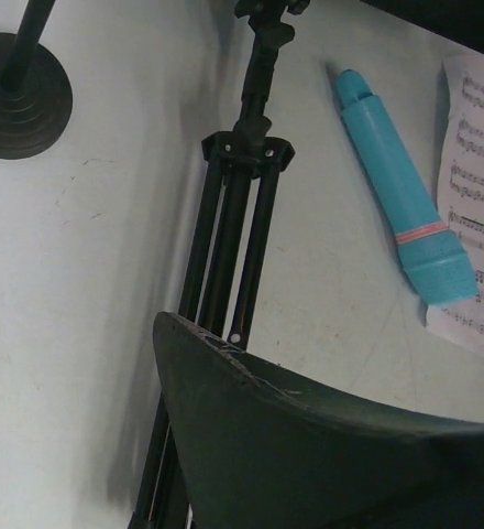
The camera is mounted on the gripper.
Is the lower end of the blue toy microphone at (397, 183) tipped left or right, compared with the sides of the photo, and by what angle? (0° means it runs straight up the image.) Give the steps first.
Ends: lower (454, 302); upper (345, 71)
Result: 25 degrees right.
